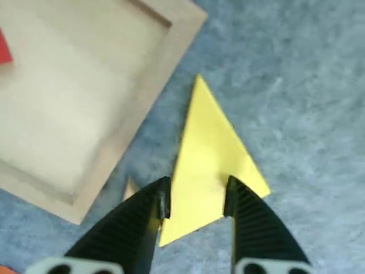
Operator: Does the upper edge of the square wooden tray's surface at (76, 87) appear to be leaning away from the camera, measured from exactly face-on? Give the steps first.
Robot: Normal (right, down, forward): [-0.05, 0.39, -0.92]
Result: nope
